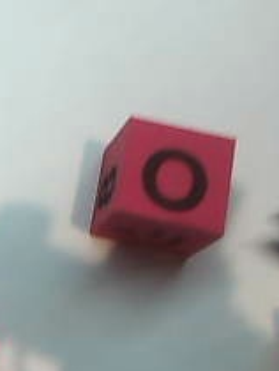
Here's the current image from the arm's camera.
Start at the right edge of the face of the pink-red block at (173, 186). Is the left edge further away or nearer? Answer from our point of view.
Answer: Nearer.
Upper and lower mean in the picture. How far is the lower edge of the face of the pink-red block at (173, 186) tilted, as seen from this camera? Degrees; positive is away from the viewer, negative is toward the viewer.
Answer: -18
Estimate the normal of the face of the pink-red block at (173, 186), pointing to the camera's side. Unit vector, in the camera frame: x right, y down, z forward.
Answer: x=0.24, y=-0.29, z=-0.93
